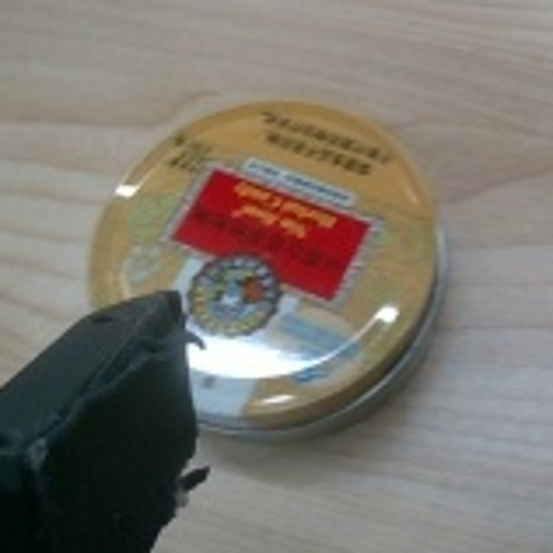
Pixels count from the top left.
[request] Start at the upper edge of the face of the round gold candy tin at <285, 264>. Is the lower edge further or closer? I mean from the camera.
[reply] closer
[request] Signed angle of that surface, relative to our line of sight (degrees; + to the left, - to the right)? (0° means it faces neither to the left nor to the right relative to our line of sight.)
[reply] 15
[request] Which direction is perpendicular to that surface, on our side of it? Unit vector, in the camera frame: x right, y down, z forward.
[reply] x=-0.24, y=-0.41, z=-0.88
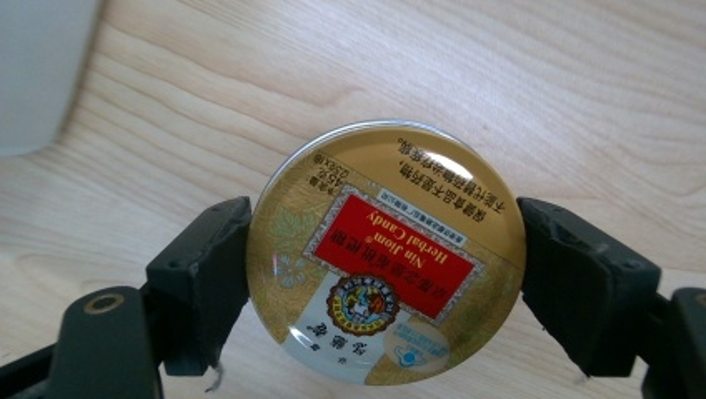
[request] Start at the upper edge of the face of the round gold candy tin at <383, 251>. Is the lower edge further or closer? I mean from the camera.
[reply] further
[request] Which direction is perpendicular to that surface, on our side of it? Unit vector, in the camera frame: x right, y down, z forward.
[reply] x=0.03, y=0.26, z=-0.97
